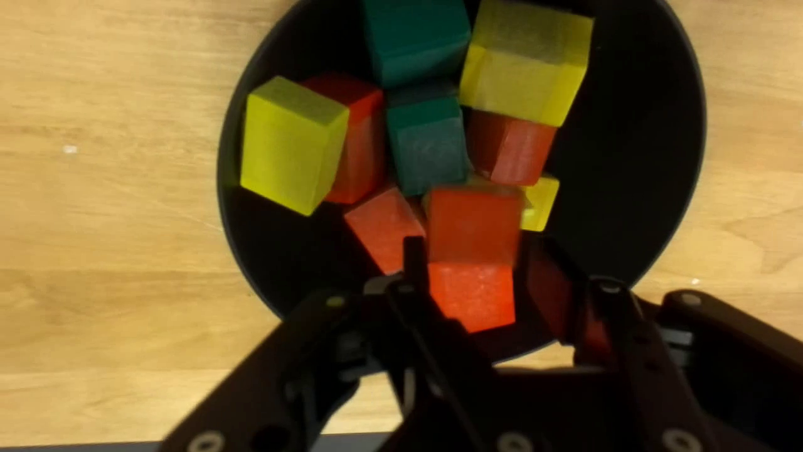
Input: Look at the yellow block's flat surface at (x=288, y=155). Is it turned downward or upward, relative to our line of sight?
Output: Downward.
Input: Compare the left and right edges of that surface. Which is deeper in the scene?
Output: The left edge.
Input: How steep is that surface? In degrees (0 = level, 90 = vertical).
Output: 20 degrees.
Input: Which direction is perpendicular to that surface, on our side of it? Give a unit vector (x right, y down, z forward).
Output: x=-0.23, y=0.49, z=-0.84
